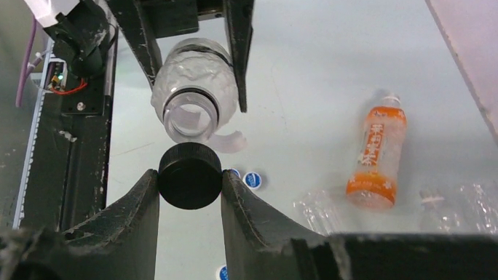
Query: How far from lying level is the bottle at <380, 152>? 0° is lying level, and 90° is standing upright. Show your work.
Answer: Ends: upper <390, 94>; lower <370, 209>
Axis, lower to upper (right, down, forward): (0.32, -0.81, 0.49)
Up: (0.22, -0.42, -0.88)
Result: 1 degree
